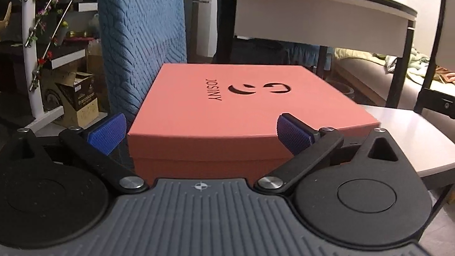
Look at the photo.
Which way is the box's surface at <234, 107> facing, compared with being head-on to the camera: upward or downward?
Up
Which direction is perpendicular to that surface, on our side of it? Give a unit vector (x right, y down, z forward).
x=0.07, y=-0.86, z=-0.51
